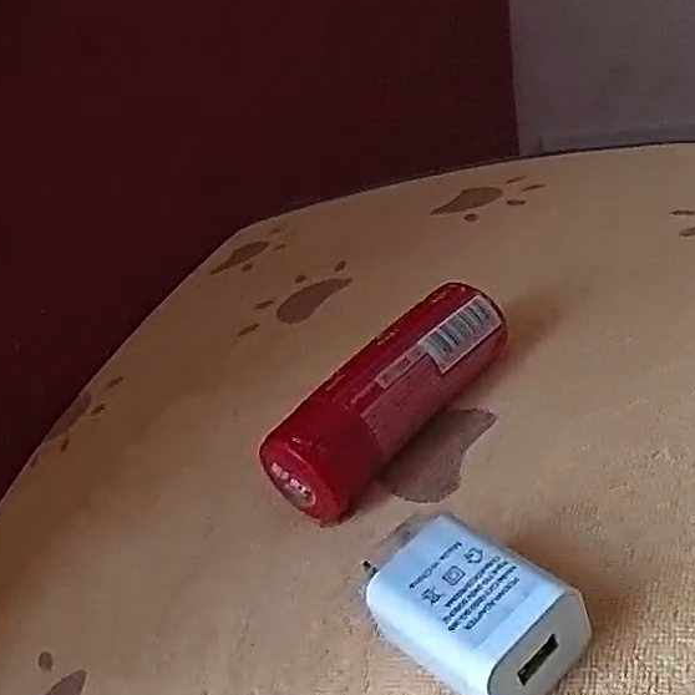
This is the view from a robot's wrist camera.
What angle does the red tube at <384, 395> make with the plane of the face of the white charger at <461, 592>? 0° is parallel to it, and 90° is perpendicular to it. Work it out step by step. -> Ends: right <495, 300>; left <282, 499>
Axis, left to right (right, down, forward): [0.69, -0.52, 0.51]
Other normal: [-0.33, -0.83, -0.44]
Result: 1°
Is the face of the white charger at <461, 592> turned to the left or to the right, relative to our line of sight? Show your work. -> Normal (right, down, forward): [-0.33, -0.83, -0.44]
Result: to the left
